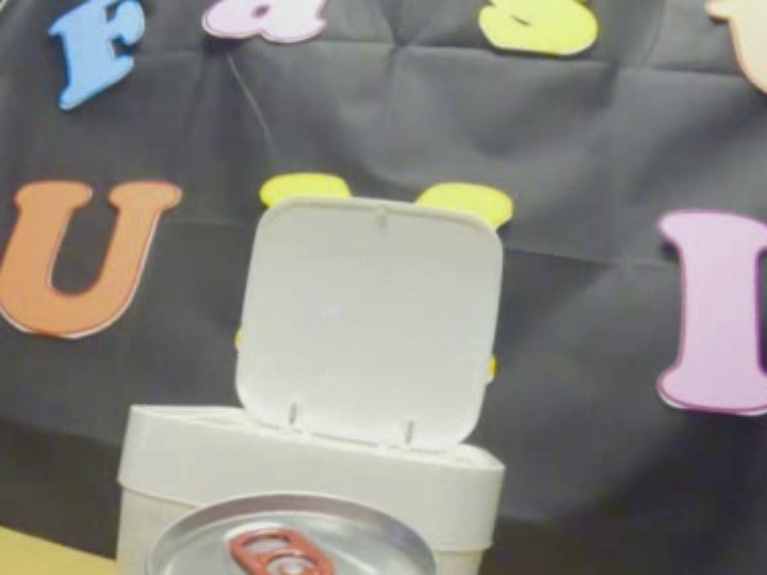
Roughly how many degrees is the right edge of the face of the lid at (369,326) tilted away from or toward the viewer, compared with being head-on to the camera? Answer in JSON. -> {"direction": "toward", "degrees": 7}
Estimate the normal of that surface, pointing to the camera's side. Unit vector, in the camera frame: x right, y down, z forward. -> x=-0.10, y=-0.15, z=-0.98
